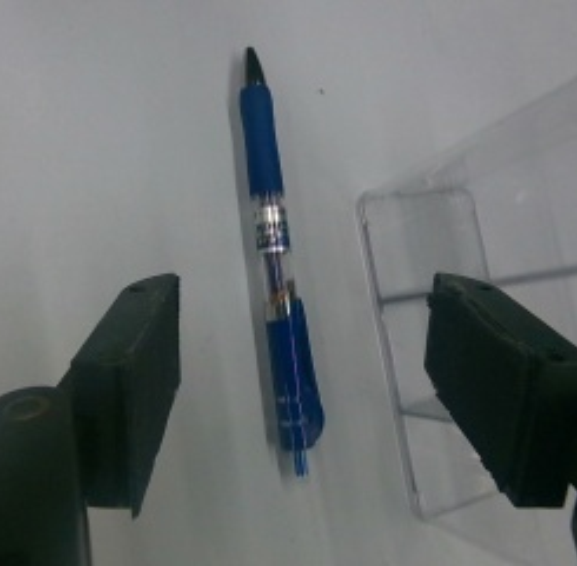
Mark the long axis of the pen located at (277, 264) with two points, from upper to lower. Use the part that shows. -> (247, 48) and (306, 474)
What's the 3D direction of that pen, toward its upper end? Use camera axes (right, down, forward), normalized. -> (-0.14, -0.99, 0.07)
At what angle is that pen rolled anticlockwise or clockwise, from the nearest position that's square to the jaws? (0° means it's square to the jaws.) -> 9° anticlockwise.
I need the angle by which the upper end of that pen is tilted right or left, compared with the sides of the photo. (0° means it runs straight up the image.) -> 8° left.
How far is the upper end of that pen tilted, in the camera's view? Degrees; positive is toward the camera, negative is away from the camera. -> -7
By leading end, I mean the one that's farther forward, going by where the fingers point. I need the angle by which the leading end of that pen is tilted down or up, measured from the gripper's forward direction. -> 68° up.
